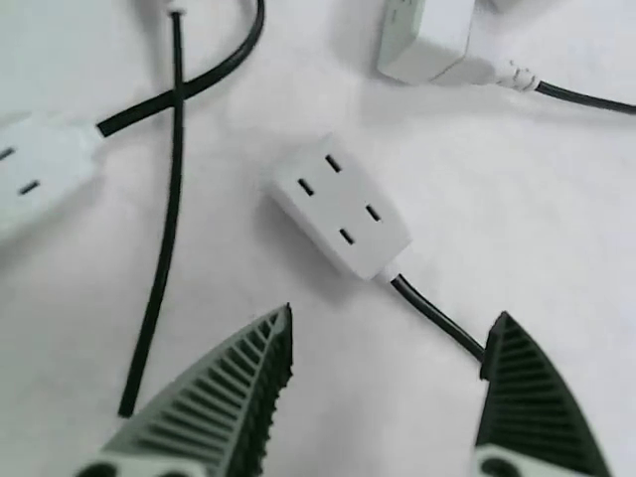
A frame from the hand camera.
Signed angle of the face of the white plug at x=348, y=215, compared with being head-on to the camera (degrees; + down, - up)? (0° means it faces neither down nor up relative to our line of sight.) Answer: -7
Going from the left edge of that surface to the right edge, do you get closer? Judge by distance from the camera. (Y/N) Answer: N
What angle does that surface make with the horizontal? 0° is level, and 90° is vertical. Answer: 5 deg
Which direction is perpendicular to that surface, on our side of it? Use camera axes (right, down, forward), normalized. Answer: x=0.25, y=-0.06, z=-0.97
